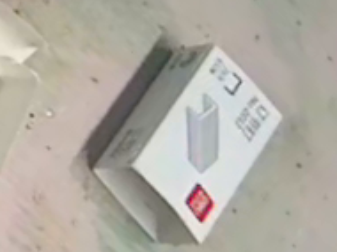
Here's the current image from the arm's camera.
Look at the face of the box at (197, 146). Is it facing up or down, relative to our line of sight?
Up
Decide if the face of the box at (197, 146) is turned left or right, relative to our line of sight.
Right
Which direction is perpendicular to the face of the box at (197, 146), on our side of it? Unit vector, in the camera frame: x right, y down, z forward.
(0.70, -0.14, -0.70)
